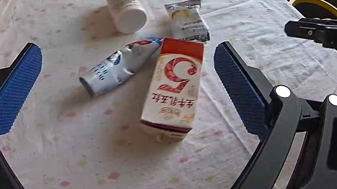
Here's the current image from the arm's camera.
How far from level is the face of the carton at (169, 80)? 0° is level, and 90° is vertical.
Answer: 2°.
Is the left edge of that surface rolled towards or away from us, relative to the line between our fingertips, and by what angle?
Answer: 2° away.
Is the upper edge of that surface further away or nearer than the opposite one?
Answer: Further away.
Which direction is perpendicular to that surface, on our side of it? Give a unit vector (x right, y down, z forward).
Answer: [0.14, -0.43, -0.89]
